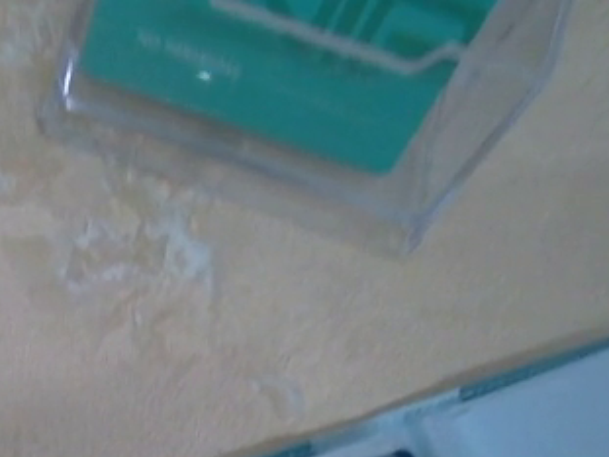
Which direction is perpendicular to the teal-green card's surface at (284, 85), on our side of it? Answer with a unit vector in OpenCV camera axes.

x=0.07, y=0.53, z=-0.84

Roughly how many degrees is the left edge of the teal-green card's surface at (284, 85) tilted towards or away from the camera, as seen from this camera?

towards the camera by 4°

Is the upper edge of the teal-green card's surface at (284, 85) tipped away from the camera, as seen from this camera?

nope

